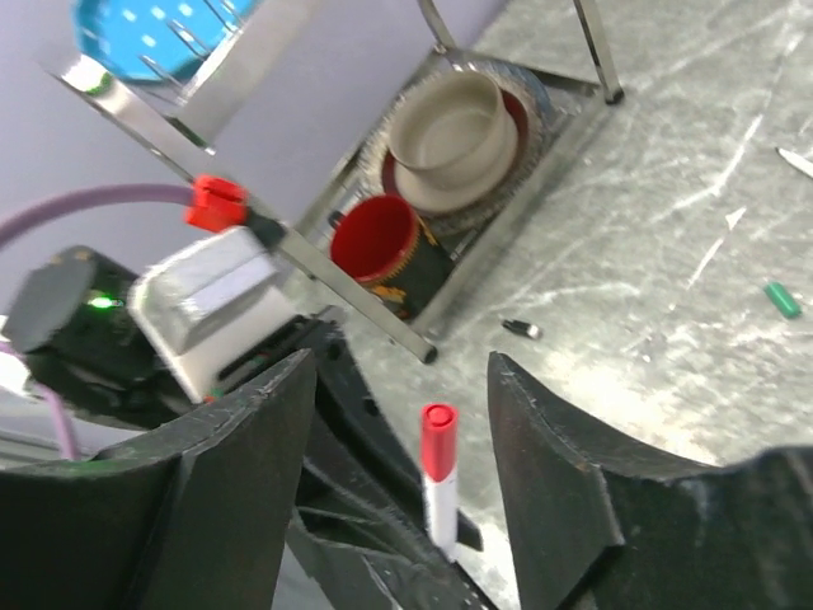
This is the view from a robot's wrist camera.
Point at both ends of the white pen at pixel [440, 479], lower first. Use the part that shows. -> [443, 561] and [437, 404]
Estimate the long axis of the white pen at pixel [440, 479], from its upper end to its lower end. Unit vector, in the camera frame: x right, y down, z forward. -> x=0.07, y=0.77, z=0.64
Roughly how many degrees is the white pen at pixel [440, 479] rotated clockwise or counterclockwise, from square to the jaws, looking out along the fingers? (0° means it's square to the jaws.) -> CCW by 3 deg
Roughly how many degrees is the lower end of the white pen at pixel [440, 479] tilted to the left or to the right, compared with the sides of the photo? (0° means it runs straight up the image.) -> Right by 2 deg
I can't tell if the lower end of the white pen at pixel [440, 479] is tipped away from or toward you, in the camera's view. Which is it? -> Away
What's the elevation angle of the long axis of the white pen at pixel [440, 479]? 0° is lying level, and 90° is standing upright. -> 57 deg
